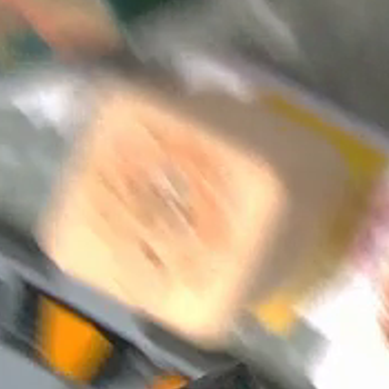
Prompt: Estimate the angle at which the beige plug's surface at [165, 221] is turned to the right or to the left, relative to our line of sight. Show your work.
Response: Normal (right, down, forward): [-0.41, 0.12, -0.90]
Result: to the left by 26 degrees

